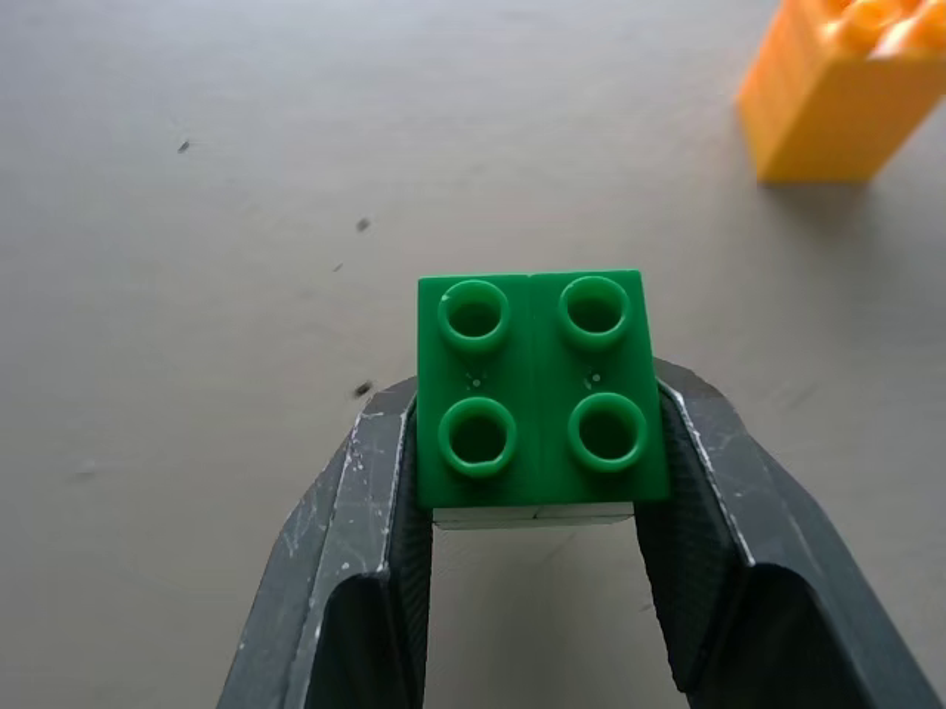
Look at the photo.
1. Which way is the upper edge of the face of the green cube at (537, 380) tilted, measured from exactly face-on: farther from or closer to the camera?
Farther.
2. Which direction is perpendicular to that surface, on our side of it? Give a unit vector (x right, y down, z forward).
[-0.06, -0.29, -0.96]
